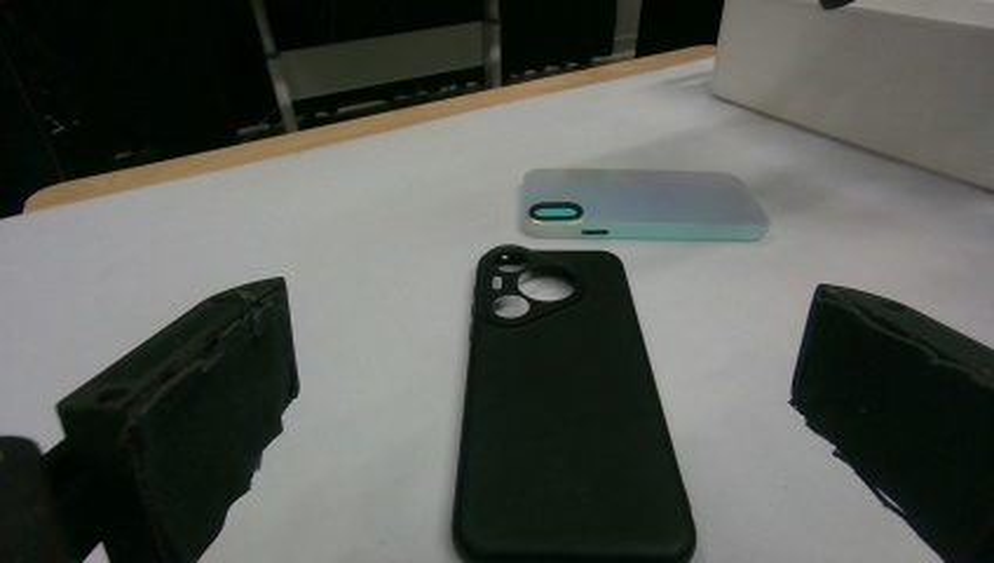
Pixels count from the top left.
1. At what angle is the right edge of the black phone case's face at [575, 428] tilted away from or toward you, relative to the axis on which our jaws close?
toward me by 1°
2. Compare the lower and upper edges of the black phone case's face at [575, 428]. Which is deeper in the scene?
the upper edge
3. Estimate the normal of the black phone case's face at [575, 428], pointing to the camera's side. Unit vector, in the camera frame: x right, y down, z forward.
(-0.02, -0.78, -0.62)
